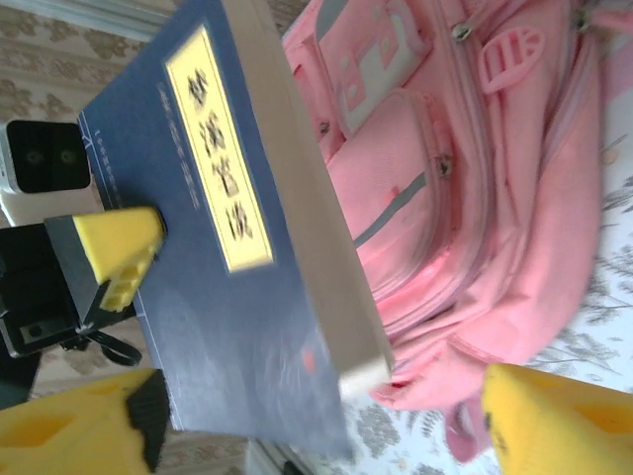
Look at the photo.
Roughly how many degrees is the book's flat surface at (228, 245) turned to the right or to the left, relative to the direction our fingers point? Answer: to the left by 38°
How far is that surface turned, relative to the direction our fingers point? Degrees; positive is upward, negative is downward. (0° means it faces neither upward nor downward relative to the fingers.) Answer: 13
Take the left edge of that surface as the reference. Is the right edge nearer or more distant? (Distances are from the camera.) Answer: nearer
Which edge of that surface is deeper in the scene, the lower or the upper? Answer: the lower edge
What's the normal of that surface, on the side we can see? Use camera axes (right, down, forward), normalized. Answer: x=-0.60, y=0.18, z=-0.78
